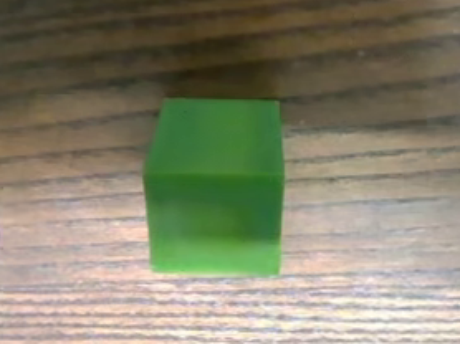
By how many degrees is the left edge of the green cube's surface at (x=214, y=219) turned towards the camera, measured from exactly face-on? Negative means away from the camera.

-4

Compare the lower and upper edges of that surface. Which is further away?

The lower edge

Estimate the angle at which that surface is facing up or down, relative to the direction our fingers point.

7 degrees up

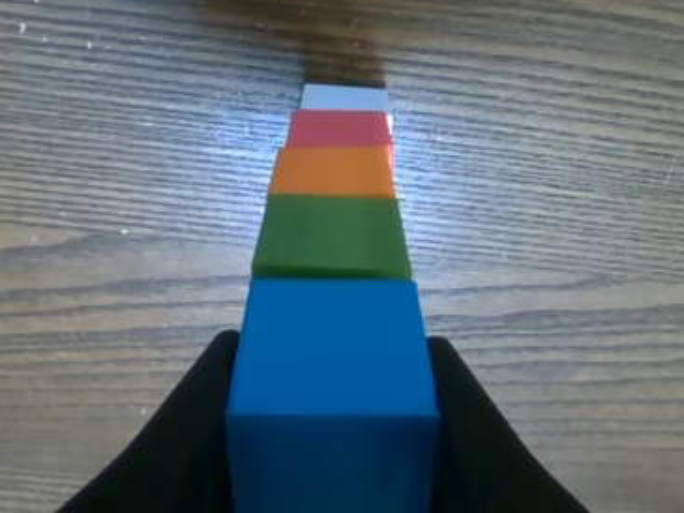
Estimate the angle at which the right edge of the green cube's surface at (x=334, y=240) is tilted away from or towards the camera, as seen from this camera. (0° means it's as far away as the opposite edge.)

1 degree towards the camera

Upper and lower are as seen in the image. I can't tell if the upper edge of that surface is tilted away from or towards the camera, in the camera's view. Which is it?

Away from the camera

